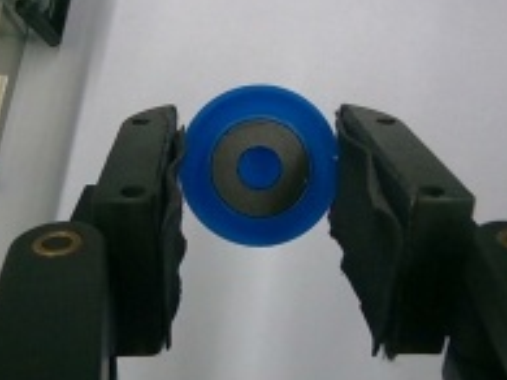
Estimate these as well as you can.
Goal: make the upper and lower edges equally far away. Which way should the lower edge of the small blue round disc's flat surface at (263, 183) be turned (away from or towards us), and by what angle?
Turn it towards us by 8 deg.
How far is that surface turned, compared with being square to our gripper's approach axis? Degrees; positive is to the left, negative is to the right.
0
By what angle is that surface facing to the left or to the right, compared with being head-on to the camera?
To the right by 4 deg.
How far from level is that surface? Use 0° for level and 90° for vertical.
19 deg.
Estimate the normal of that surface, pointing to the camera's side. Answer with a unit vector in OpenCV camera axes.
(0.06, 0.14, -0.99)
